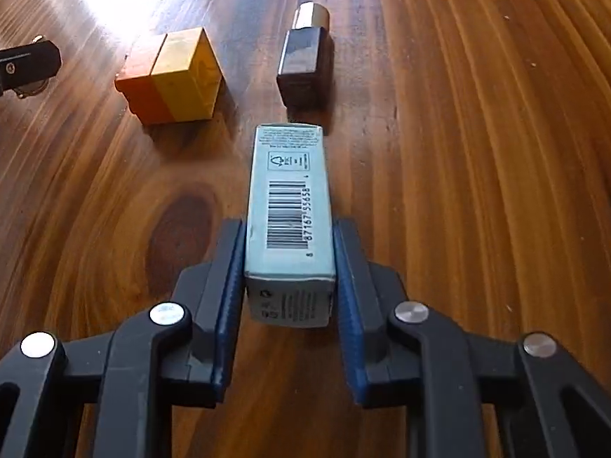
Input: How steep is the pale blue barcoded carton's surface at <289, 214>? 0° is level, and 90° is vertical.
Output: 13°.
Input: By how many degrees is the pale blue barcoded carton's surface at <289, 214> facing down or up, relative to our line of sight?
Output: Up by 40°.
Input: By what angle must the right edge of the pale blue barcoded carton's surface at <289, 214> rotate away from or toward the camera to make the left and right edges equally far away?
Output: Turn it away from the camera by 5°.
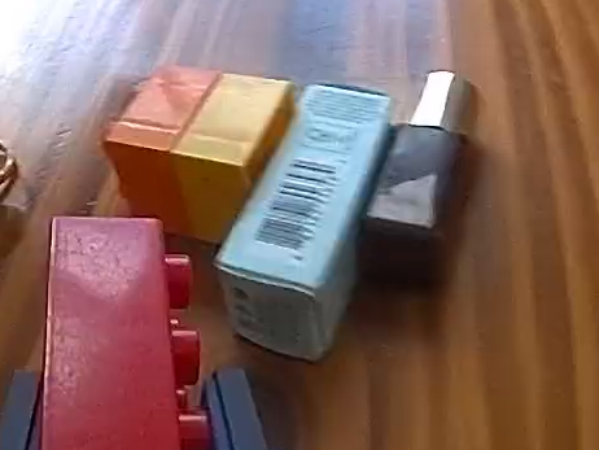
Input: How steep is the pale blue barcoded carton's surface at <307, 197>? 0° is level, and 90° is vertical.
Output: 3°.
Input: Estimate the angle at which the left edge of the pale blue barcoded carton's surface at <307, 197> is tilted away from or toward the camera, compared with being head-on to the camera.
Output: Away from the camera by 4°.
